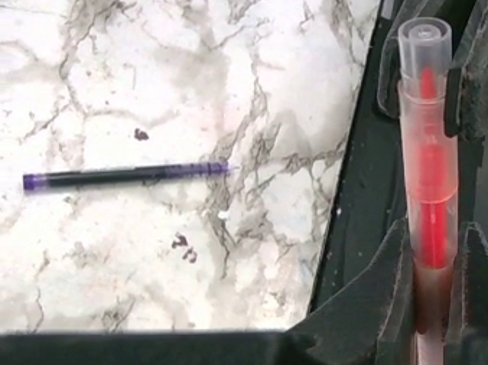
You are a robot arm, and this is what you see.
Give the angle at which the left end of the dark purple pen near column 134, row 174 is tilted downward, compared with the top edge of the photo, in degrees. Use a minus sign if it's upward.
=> 4
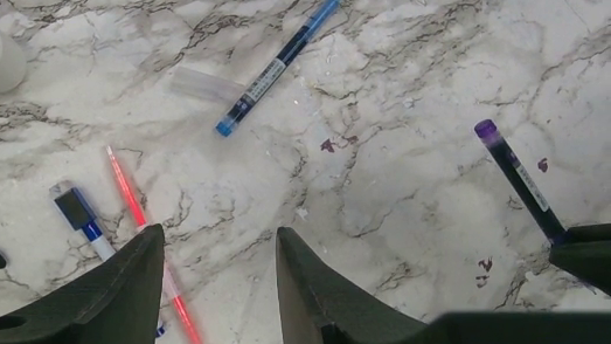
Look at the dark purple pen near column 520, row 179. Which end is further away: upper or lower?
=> lower
